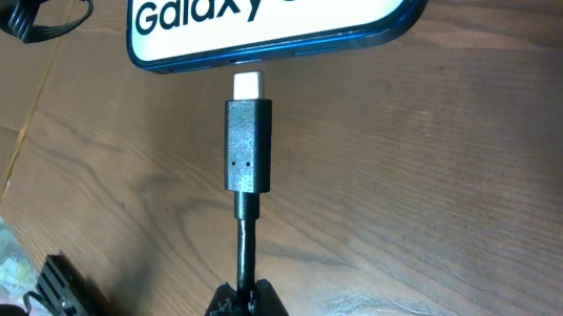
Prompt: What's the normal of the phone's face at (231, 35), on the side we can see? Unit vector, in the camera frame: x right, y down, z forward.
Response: (-0.41, -0.07, -0.91)

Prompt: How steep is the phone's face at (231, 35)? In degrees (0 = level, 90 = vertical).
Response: 15°.

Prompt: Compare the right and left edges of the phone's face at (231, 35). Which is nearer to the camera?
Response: The right edge.

